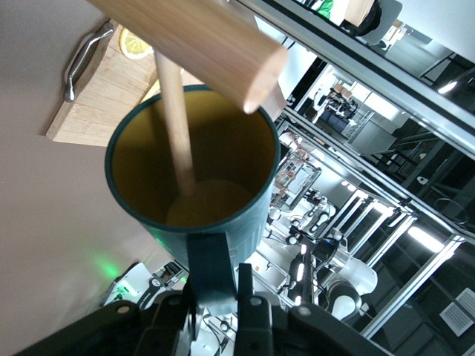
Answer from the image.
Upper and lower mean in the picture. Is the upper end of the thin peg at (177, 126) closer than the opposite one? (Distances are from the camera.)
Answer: yep
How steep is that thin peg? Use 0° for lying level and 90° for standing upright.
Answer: 15°
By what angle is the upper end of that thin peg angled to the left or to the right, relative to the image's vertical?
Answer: to the left by 9°
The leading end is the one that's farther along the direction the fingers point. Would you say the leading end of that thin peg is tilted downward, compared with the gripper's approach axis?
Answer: yep
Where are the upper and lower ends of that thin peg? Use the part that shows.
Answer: (165, 50) and (188, 195)
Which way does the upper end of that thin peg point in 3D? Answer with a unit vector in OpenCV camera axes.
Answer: (0.03, -0.68, -0.73)
